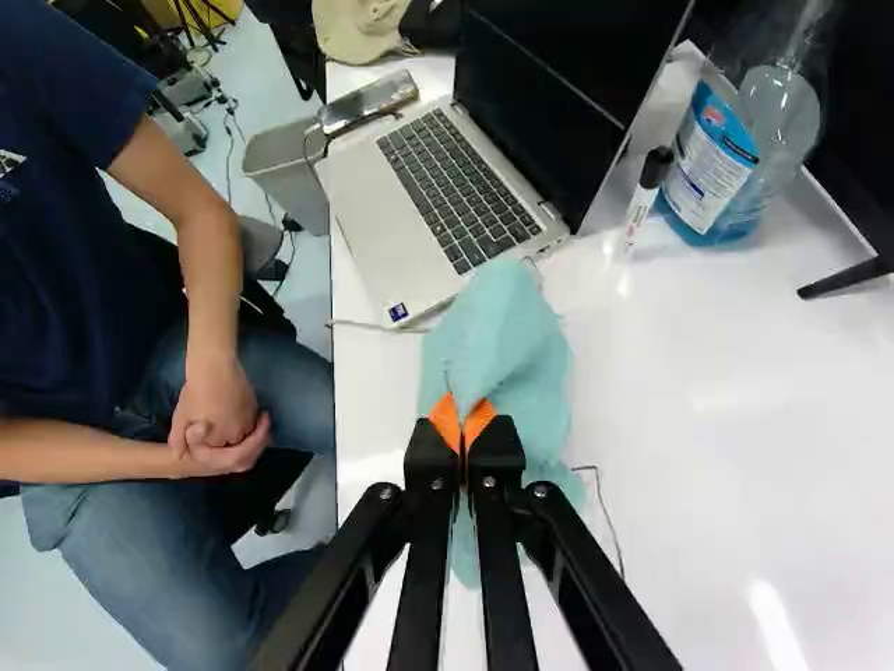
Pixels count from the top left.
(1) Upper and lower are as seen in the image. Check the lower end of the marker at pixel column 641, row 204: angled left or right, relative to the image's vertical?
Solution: left
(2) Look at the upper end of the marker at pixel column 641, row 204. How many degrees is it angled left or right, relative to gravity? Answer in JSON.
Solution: {"direction": "none", "degrees": 0}
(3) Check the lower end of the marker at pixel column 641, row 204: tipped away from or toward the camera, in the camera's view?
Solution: away
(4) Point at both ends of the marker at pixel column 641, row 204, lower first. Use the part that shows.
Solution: column 621, row 255 and column 664, row 147
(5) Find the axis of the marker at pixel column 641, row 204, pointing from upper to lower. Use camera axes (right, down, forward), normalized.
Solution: (0.20, 0.45, 0.87)
